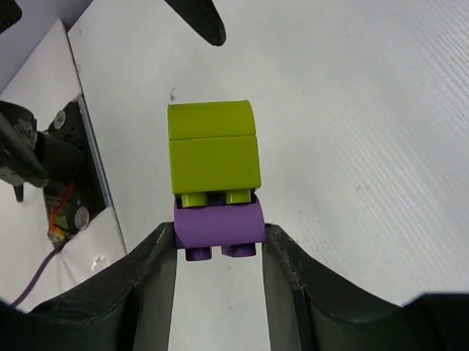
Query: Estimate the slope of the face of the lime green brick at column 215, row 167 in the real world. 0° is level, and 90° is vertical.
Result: 40°.
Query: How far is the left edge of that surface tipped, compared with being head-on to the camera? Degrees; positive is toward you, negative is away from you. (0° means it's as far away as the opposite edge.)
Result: 2
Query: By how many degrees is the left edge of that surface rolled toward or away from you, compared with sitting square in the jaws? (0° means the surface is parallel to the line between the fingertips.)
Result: 4° toward.
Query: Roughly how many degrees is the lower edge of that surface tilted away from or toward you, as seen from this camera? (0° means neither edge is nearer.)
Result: 10° toward.
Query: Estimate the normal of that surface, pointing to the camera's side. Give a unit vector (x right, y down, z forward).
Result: [0.09, -0.15, -0.98]
